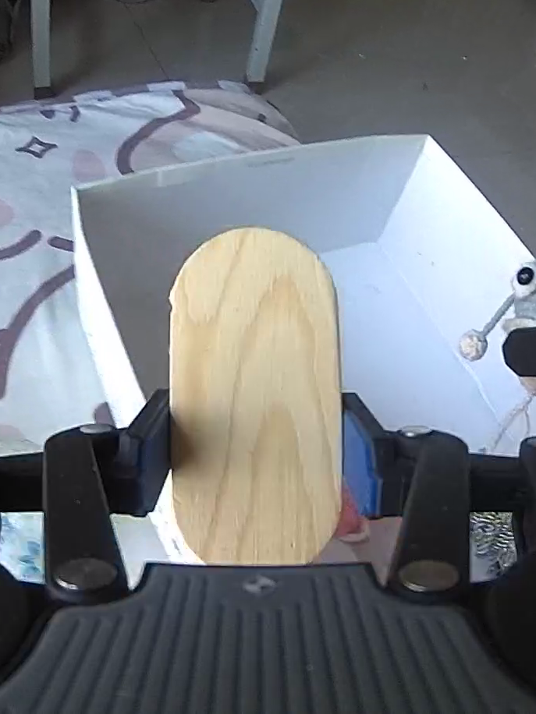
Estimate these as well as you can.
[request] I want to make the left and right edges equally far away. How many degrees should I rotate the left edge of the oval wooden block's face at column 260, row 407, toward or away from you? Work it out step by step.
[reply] Normal (right, down, forward): [0.00, -0.05, -1.00]
Result: 0°
